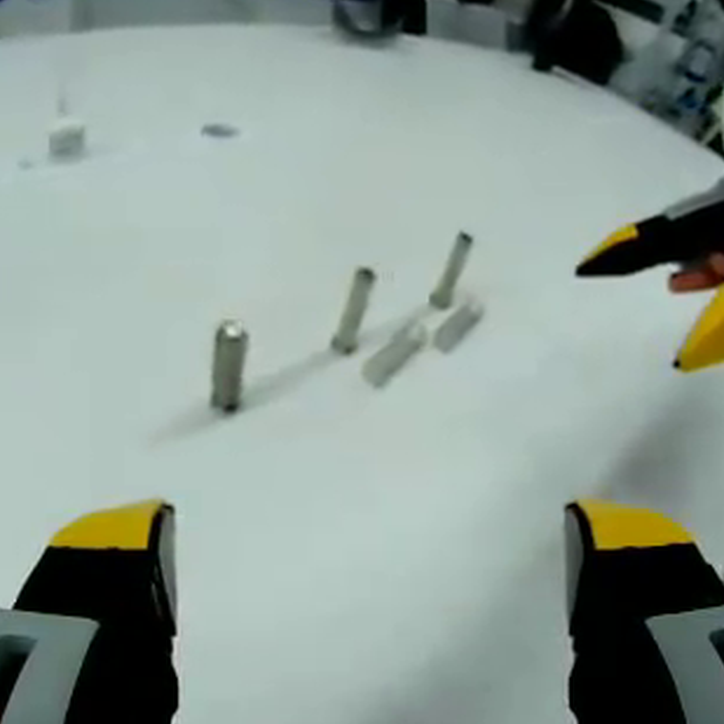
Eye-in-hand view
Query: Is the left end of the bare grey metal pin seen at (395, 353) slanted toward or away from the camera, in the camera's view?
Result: toward
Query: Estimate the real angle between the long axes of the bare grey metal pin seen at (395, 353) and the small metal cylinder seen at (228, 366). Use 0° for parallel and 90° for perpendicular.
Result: 80°
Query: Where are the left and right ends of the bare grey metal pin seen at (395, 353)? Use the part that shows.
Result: (367, 379) and (423, 327)
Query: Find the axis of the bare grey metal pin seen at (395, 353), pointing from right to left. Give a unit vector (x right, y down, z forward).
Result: [-0.64, 0.57, -0.52]
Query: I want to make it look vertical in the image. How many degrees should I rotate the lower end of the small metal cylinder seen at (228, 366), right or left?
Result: turn it 5° right
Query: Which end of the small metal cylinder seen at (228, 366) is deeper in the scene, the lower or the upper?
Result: lower
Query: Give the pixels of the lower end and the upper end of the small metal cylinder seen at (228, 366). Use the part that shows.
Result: (224, 411) and (233, 321)
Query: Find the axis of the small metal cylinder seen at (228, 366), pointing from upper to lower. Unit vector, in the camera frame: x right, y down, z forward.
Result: [-0.25, 0.66, 0.71]
